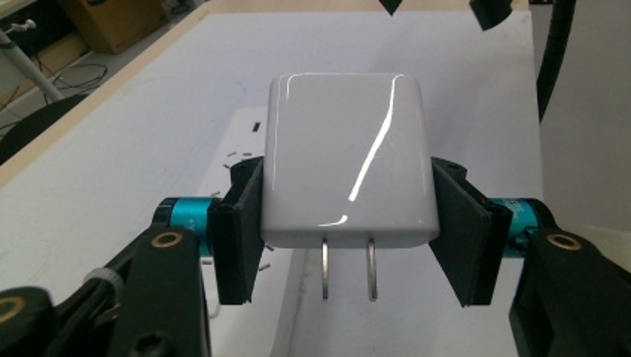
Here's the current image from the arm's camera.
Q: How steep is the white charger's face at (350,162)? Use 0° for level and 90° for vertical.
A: 18 deg.
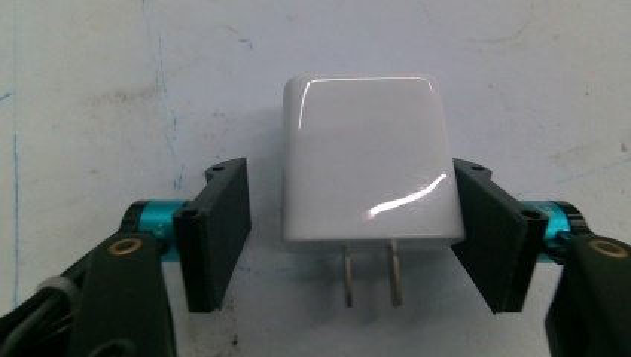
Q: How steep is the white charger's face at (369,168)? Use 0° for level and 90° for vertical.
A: 2 deg.
